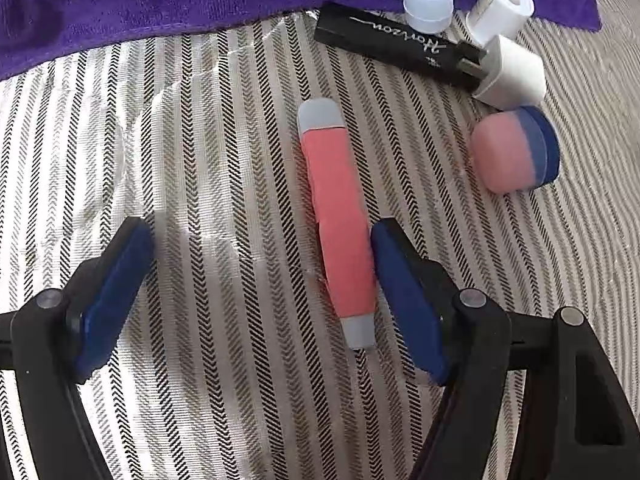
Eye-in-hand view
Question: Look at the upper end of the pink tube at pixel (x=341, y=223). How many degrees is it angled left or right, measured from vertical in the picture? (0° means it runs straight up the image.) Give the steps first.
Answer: Ends: upper (x=316, y=98); lower (x=362, y=348)
Result: Left by 10°.

